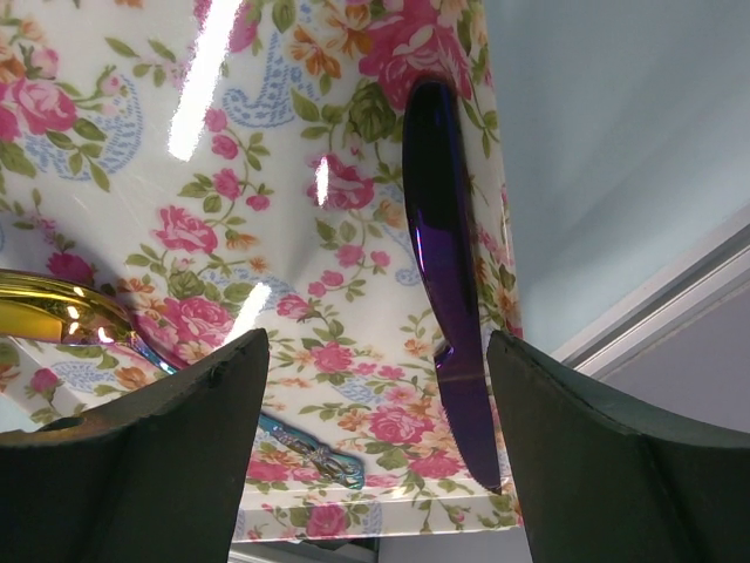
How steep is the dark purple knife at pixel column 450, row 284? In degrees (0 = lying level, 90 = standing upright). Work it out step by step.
Ends: upper column 419, row 78; lower column 480, row 494
Axis, lower to upper (right, down, forward): x=-0.21, y=-0.76, z=-0.61
Up: x=-0.06, y=0.64, z=-0.77
Result: 1 deg
